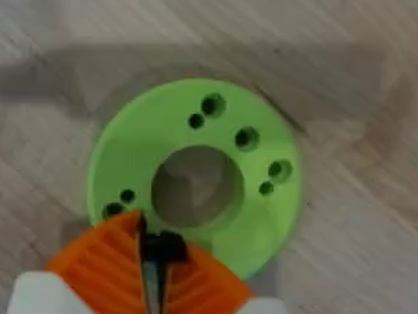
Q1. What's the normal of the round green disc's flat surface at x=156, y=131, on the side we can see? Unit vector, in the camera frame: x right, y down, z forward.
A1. [0.21, 0.10, -0.97]

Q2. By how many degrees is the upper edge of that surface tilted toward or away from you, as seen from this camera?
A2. Toward by 3°.

